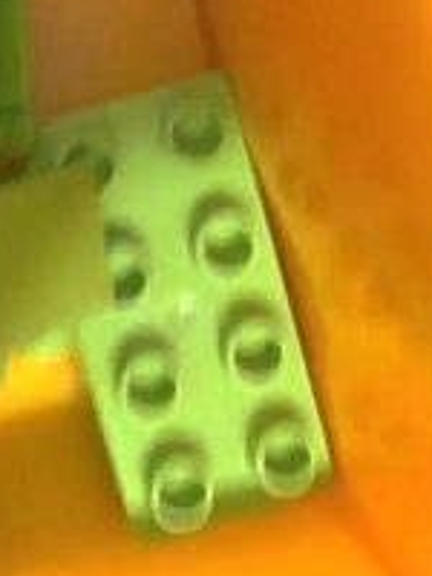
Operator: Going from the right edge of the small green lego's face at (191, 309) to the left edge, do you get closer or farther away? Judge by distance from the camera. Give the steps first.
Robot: Normal (right, down, forward): x=0.24, y=0.07, z=-0.97
Result: closer
